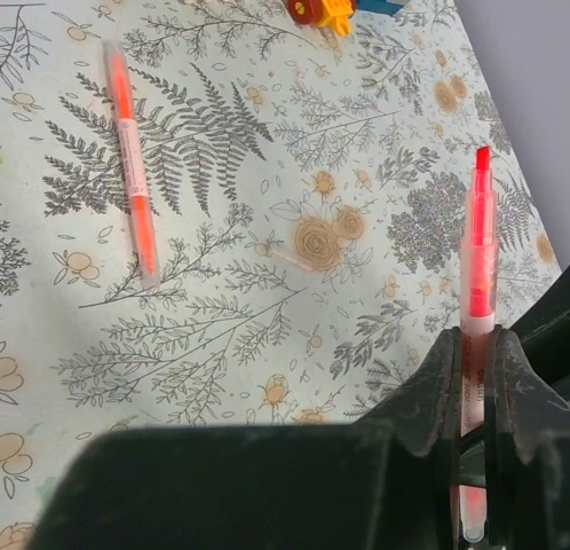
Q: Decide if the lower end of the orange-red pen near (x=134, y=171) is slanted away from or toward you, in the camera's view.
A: Toward
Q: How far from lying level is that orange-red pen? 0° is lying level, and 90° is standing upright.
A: 1 deg
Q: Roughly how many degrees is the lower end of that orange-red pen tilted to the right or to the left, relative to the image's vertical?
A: 9 deg right
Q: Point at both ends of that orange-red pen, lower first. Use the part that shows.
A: (x=152, y=287) and (x=113, y=42)
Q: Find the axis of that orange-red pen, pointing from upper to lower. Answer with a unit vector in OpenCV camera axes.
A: x=0.17, y=0.96, z=-0.20
